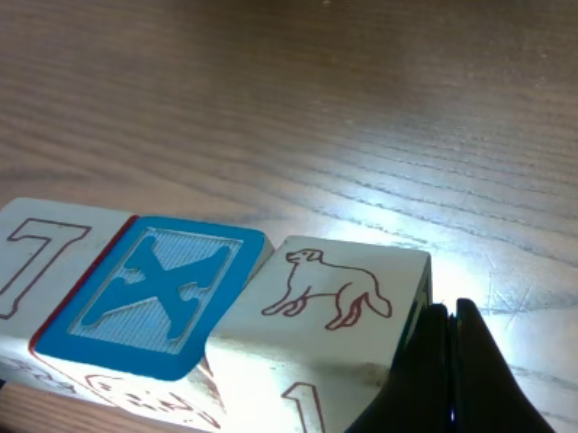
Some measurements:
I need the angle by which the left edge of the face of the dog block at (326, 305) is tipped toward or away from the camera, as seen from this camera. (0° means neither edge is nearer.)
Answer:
away from the camera by 10 deg
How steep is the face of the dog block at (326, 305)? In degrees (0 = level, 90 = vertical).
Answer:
72 deg
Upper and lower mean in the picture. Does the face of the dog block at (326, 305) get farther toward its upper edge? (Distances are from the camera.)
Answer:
yes
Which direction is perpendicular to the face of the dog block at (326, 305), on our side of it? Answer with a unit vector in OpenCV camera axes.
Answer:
x=-0.14, y=-0.82, z=-0.56
